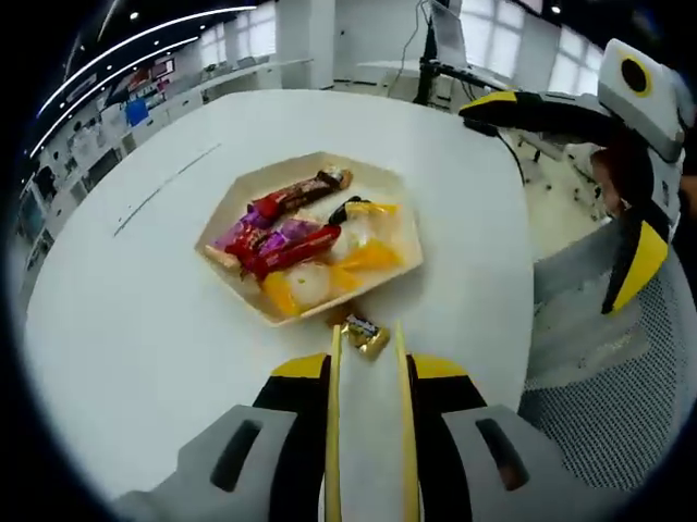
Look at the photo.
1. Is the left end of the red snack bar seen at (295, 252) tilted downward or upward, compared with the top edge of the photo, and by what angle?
Down by 24 degrees
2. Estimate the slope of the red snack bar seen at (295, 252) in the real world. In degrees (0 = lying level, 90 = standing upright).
11 degrees
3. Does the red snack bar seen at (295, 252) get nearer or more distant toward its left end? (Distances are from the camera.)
Nearer
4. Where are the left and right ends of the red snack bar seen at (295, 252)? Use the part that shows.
(250, 273) and (342, 232)
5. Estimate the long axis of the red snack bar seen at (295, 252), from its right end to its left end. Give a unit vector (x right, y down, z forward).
[-0.76, 0.39, -0.52]
